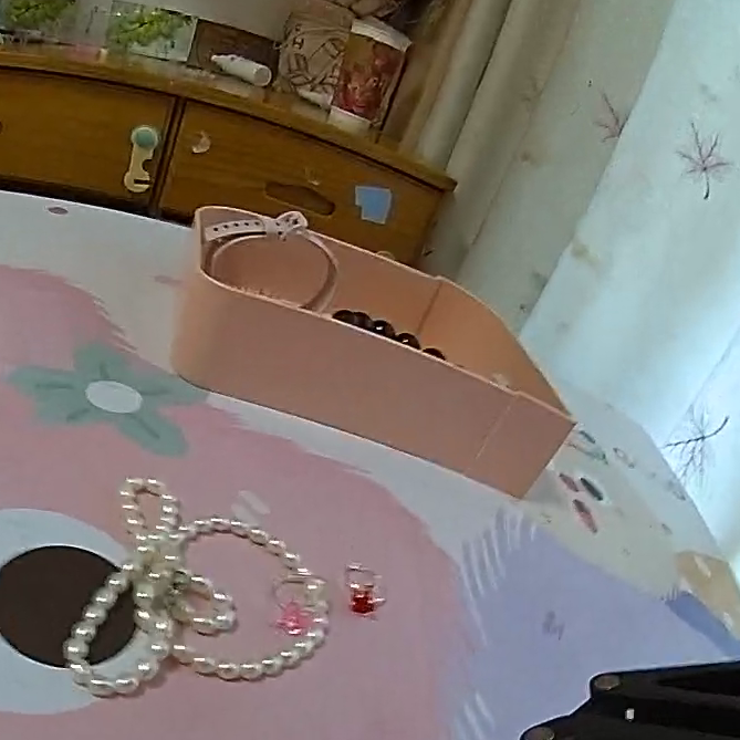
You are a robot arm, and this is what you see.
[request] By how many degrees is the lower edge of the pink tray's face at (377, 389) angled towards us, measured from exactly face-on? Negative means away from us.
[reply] -32
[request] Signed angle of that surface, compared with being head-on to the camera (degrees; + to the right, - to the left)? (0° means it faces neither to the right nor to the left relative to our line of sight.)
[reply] 11
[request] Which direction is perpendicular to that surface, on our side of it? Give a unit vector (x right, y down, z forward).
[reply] (0.16, 0.49, -0.85)
